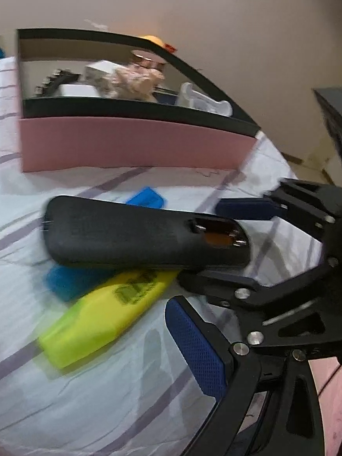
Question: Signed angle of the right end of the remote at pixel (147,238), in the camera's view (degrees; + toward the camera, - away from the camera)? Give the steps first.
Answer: Ends: right (251,247); left (41,229)
Axis, left to right (right, down, forward): (0.83, 0.09, 0.55)
Result: -34

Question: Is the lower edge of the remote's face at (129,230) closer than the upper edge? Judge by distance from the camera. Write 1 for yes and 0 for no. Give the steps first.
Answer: Normal (right, down, forward): (0.49, -0.56, -0.67)
Result: 1

